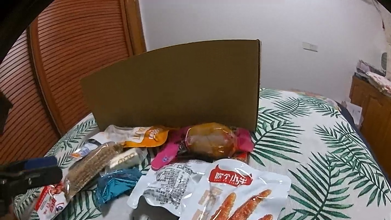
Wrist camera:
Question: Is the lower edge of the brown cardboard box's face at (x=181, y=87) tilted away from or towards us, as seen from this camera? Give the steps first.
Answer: Normal (right, down, forward): [-0.32, 0.45, -0.83]
Result: Away.

